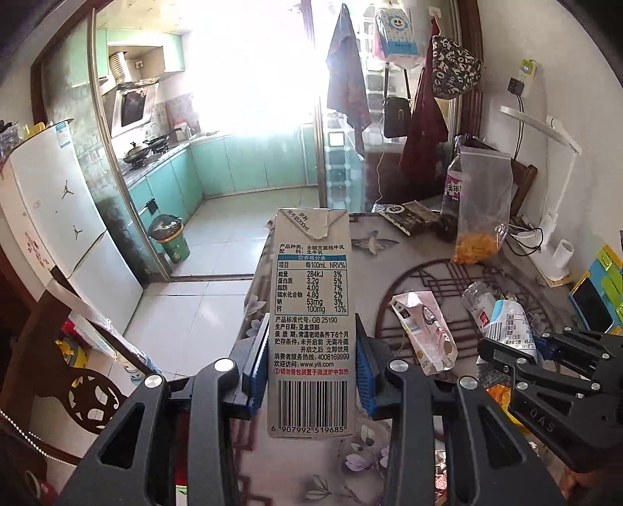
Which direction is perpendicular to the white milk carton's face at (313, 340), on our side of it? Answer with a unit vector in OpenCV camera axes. [0.05, -0.40, -0.92]
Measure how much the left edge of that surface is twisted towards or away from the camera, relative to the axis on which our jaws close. 2 deg towards
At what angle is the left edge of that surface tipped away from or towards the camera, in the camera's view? 3 deg towards
